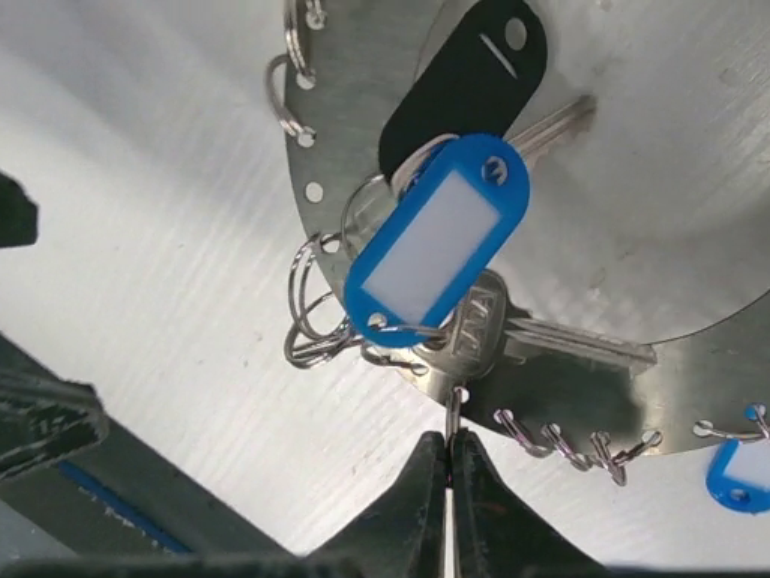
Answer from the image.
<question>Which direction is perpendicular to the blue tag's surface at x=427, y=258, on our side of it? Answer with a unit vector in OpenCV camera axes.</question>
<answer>(0.14, 0.19, -0.97)</answer>
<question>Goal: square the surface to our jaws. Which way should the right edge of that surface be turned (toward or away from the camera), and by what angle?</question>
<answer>Turn it 14 deg toward the camera.</answer>
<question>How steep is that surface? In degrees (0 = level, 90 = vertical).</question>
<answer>35 deg.</answer>
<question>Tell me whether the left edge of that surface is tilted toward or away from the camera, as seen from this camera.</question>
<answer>Toward the camera.</answer>
